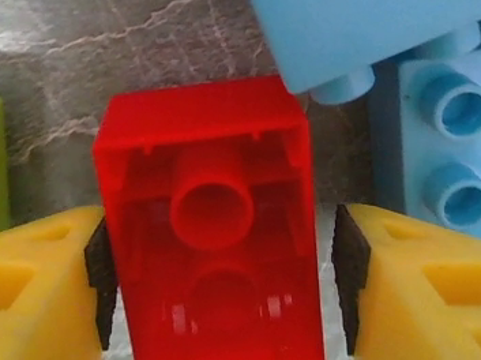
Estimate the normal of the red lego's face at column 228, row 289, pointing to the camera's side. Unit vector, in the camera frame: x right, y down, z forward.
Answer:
[0.03, 0.33, -0.94]
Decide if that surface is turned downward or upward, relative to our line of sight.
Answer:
Downward.
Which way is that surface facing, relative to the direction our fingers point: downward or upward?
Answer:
Upward.
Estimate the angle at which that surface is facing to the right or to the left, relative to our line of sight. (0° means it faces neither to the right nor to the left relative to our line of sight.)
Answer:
1° to the right.
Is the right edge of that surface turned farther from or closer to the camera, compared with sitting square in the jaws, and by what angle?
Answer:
0°.
